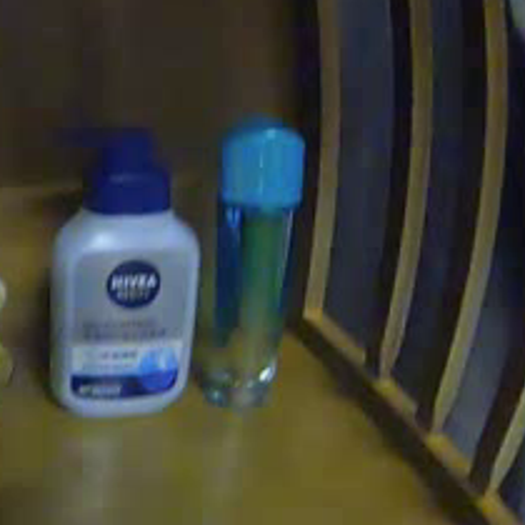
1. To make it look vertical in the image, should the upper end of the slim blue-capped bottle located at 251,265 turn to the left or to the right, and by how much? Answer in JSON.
{"turn": "left", "degrees": 7}
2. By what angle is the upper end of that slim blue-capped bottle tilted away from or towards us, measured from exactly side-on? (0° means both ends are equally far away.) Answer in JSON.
{"direction": "towards", "degrees": 25}
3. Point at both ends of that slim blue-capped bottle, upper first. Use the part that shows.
260,122 and 227,406
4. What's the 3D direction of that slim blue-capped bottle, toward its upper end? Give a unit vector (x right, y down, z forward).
[0.12, -0.91, -0.40]
